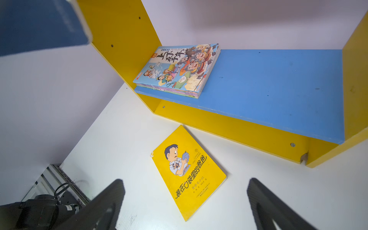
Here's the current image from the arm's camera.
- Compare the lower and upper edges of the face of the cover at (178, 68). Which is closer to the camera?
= lower
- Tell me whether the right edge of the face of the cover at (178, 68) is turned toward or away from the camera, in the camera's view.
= toward
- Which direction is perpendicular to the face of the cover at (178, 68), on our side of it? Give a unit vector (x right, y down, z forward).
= x=-0.31, y=-0.53, z=-0.79
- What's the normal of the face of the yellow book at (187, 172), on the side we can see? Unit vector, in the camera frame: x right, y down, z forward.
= x=-0.33, y=-0.51, z=-0.79
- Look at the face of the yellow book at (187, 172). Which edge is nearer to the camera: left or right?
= right
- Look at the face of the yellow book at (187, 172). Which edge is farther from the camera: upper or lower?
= upper
